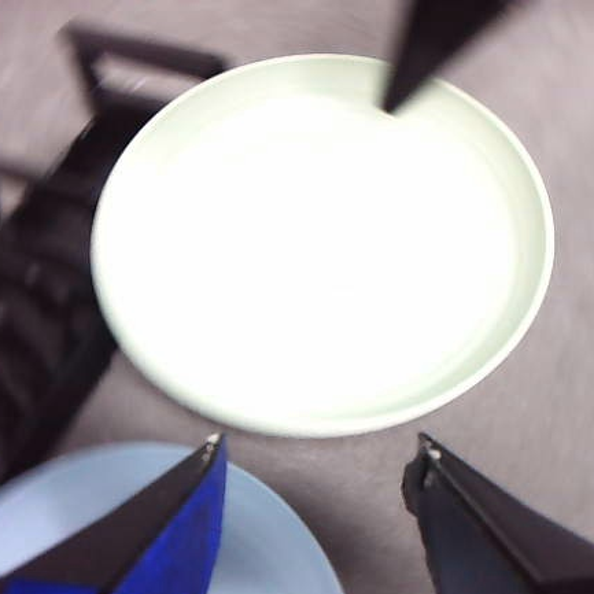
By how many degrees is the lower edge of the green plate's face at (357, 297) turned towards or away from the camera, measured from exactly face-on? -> 20° towards the camera
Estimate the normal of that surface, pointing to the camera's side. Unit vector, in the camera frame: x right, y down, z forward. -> x=-0.09, y=-0.33, z=-0.94
